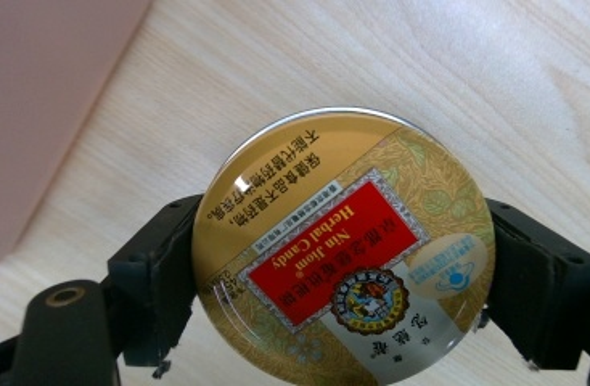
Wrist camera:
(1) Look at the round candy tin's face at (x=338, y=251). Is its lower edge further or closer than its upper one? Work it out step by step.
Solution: Normal (right, down, forward): [-0.06, 0.22, -0.97]
Result: further
